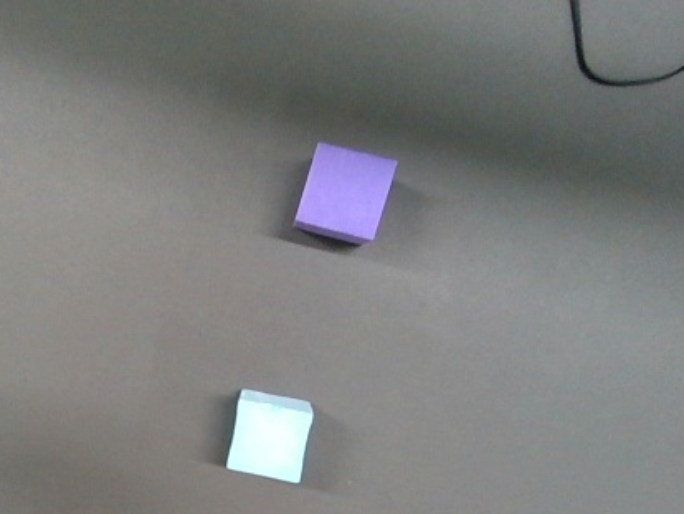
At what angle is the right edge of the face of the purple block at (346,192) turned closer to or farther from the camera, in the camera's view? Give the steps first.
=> Normal (right, down, forward): x=-0.04, y=-0.07, z=-1.00
Result: closer by 2°
